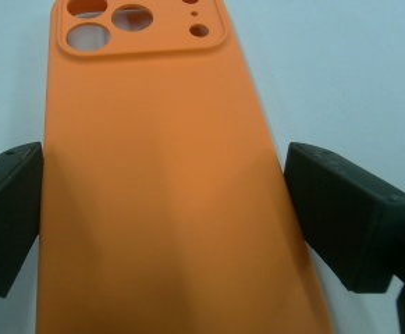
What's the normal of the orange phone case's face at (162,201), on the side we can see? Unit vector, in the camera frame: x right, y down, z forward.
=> [0.18, -0.40, -0.90]
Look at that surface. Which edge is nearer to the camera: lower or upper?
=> Lower.
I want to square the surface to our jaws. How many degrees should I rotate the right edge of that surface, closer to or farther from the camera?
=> 0°.
